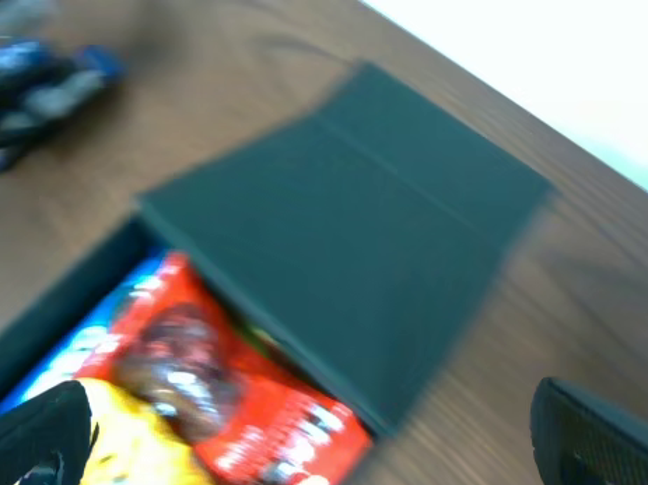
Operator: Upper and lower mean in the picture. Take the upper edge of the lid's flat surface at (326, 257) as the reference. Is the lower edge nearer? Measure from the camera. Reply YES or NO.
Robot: YES
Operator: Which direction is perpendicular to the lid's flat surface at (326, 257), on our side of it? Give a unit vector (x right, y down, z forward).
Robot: [0.33, -0.62, -0.71]
